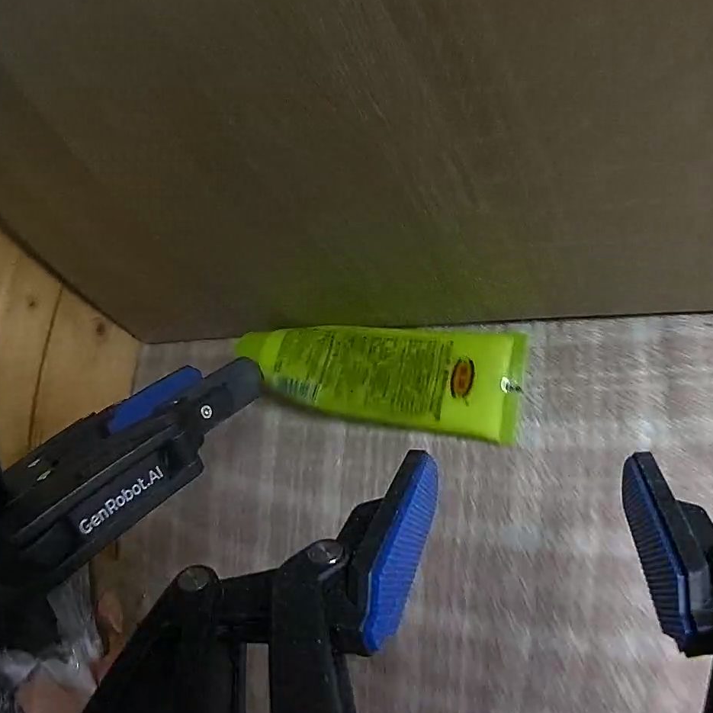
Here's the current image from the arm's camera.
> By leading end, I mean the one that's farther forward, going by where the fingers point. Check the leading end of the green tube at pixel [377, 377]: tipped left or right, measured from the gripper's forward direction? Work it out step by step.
Ends: left [234, 354]; right [523, 397]
Axis, right to left (right, down, forward): [-0.80, -0.10, 0.60]
Fingers: [0.34, -0.30, 0.89]
Result: Left
